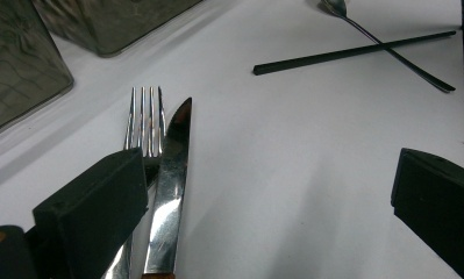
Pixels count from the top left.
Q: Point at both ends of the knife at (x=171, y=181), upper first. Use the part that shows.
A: (x=184, y=96) and (x=157, y=278)
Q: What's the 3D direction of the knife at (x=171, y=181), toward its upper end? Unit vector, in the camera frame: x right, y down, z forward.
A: x=-0.01, y=-0.80, z=0.60
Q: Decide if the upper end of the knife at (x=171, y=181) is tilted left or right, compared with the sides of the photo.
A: Right
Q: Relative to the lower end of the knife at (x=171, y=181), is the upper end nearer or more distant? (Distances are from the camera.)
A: More distant
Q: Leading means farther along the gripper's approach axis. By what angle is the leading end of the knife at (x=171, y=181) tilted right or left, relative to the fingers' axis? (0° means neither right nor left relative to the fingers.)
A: Left by 3 deg
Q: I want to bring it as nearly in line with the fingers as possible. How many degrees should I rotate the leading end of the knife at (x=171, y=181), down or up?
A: Turn it down by 36 deg
